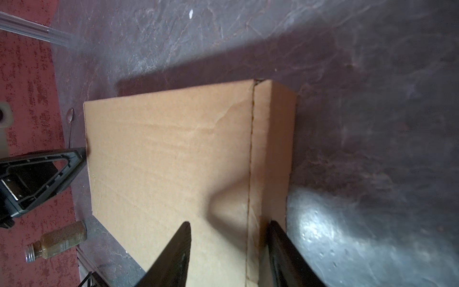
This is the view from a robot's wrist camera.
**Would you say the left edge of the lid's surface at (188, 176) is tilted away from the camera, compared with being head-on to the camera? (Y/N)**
Y

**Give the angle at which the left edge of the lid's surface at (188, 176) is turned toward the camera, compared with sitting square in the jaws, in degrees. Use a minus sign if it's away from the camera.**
-36

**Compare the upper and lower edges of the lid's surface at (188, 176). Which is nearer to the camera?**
the upper edge

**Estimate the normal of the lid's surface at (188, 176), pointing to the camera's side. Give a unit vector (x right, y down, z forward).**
[-0.56, 0.09, -0.82]

